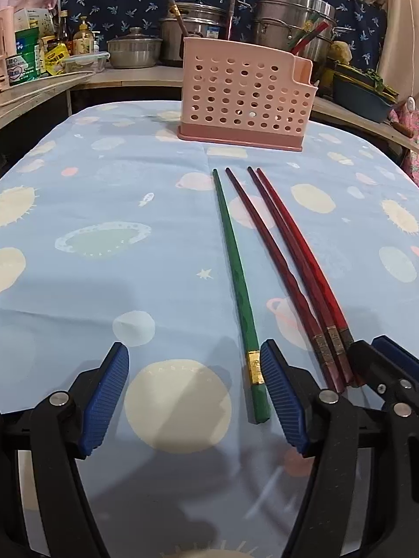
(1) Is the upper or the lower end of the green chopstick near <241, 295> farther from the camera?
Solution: the upper end
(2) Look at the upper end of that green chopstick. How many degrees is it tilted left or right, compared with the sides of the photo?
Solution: 11° left
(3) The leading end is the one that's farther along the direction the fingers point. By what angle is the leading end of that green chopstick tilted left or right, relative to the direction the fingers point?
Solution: 3° left
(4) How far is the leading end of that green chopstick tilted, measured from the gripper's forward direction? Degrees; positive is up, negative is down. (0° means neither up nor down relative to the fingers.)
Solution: 35
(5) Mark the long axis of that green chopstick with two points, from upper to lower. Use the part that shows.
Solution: <213, 169> and <262, 422>
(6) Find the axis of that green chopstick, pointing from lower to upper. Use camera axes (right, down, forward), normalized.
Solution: [-0.09, -0.78, 0.62]
